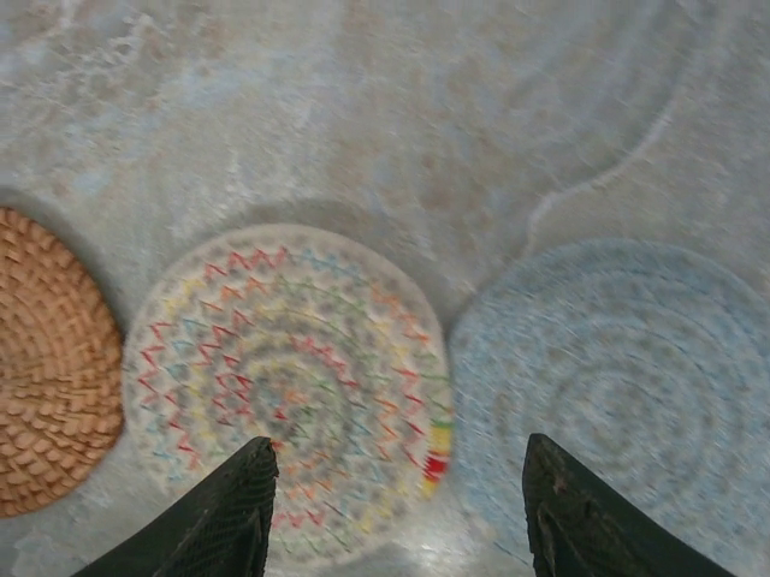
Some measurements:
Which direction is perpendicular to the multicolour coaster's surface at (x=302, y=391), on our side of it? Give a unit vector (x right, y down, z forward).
x=-0.10, y=0.10, z=-0.99
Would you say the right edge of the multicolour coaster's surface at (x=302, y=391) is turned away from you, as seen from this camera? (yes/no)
no
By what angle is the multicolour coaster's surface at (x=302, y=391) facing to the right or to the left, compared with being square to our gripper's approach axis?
to the left by 5 degrees
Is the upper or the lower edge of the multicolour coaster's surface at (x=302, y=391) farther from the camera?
the lower edge
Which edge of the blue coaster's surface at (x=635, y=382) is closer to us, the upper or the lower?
the upper edge
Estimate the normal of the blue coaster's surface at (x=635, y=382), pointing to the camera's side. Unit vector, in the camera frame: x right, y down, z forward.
x=-0.12, y=0.09, z=-0.99
